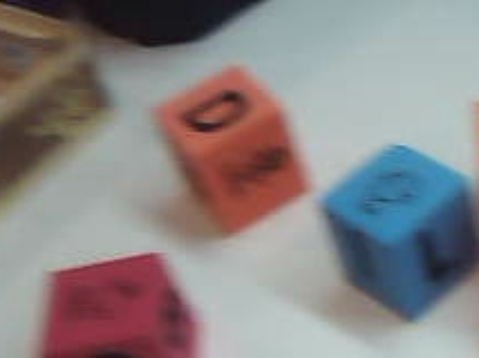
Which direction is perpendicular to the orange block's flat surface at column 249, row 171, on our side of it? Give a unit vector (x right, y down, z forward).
(0.44, 0.44, -0.78)
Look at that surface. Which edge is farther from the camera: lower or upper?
the lower edge
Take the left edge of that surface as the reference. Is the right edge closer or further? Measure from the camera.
further
